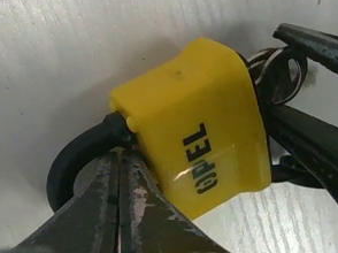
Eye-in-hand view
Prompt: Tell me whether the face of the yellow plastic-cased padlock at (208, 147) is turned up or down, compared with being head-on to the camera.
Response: down

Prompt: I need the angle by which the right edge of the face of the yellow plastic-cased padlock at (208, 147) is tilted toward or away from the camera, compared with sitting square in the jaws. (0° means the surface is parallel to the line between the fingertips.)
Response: 17 deg away from the camera

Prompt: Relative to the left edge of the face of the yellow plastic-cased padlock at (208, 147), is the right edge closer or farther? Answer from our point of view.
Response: farther

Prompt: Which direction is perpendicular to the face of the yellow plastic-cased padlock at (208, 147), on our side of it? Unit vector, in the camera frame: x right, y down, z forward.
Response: [0.37, 0.37, -0.85]

